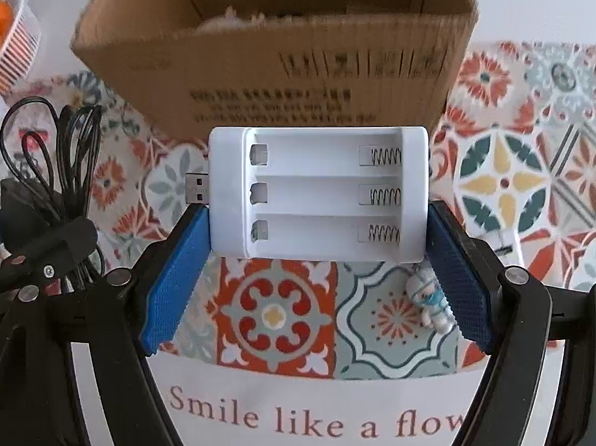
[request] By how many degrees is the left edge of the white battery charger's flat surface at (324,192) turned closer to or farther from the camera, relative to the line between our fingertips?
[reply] farther from the camera by 6 degrees
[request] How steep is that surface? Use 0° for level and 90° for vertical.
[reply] 21 degrees
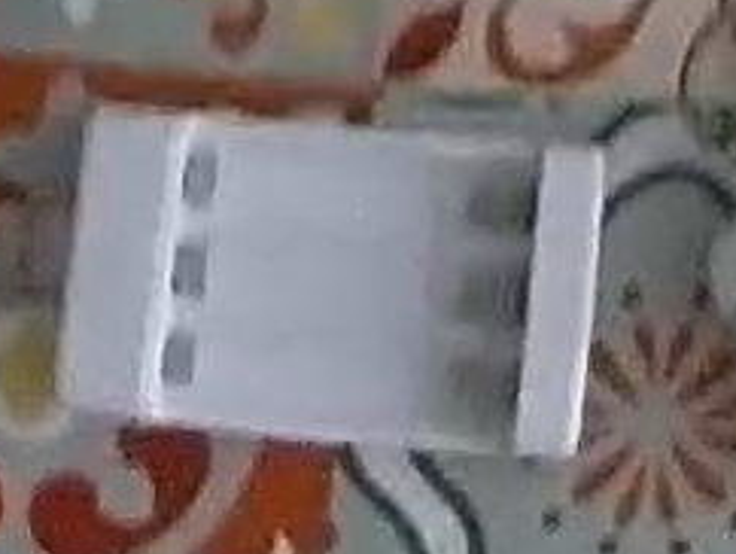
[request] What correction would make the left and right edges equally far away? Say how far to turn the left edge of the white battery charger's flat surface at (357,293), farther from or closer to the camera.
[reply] turn it closer to the camera by 2 degrees
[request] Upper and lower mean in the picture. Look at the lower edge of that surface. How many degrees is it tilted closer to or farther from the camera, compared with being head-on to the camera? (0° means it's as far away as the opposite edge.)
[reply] farther from the camera by 3 degrees
